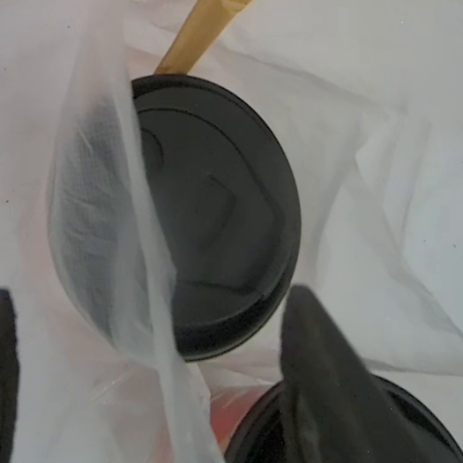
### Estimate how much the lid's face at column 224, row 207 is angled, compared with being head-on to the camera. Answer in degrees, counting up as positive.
13

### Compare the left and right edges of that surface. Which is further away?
the right edge

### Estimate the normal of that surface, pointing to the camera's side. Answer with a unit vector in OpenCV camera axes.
x=0.28, y=-0.18, z=-0.94

